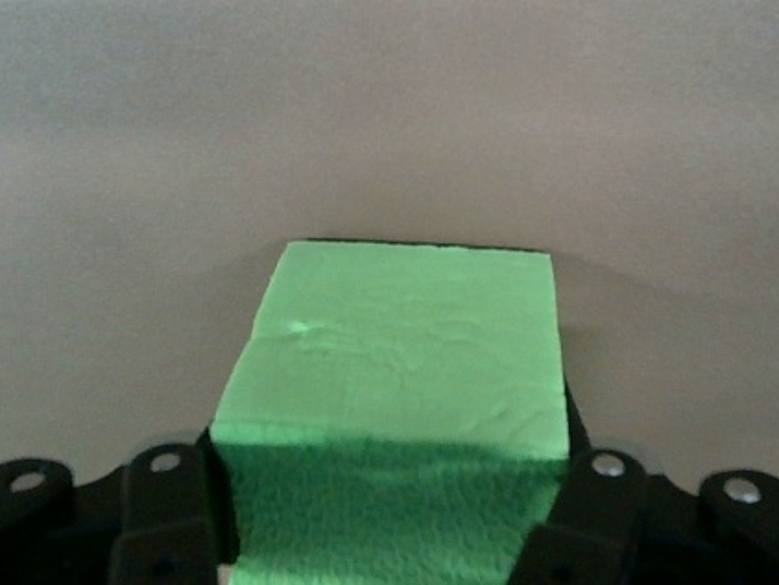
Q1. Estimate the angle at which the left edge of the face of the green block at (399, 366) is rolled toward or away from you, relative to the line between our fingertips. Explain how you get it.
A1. Normal (right, down, forward): x=-0.03, y=-0.78, z=-0.63
Line between the fingertips: x=1.00, y=-0.01, z=-0.09
Result: toward by 2 degrees

